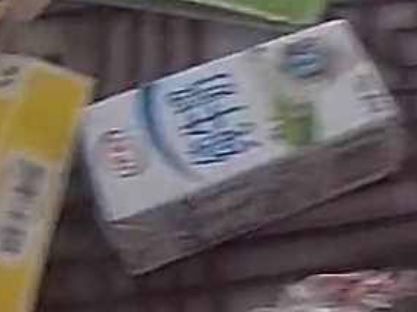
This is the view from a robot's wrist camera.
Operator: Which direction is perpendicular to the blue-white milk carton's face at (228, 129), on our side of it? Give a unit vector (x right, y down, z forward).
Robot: x=-0.16, y=-0.56, z=-0.81
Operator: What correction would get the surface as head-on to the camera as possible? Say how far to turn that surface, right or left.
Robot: Turn it 10 degrees right.
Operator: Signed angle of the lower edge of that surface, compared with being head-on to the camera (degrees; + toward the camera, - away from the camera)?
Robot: 36
